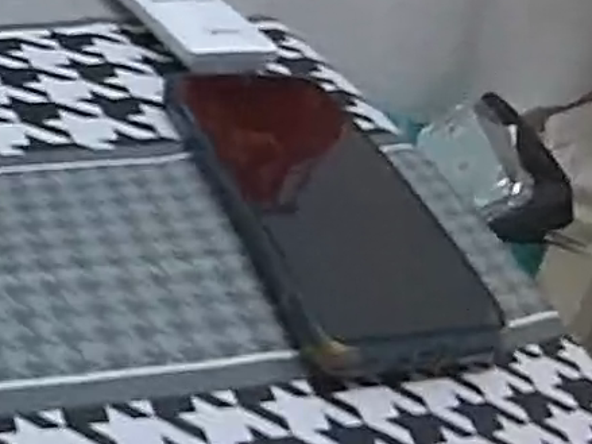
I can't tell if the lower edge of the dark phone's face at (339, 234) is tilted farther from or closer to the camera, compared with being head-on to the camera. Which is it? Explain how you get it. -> Normal (right, down, forward): (0.24, -0.81, -0.54)
Result: closer
